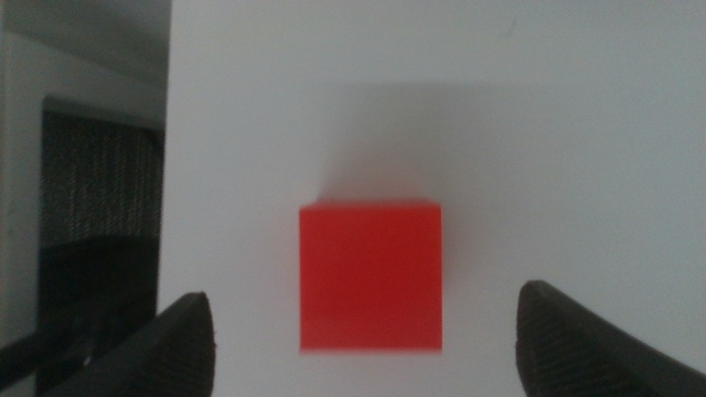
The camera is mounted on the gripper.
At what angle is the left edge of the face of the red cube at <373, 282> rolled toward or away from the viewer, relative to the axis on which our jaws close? Away by 4°.
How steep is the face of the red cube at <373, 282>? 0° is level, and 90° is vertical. 3°.
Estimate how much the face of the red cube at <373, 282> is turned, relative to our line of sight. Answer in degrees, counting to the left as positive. 2
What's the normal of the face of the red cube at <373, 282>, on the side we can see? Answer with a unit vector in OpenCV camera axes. [-0.08, -0.05, -1.00]
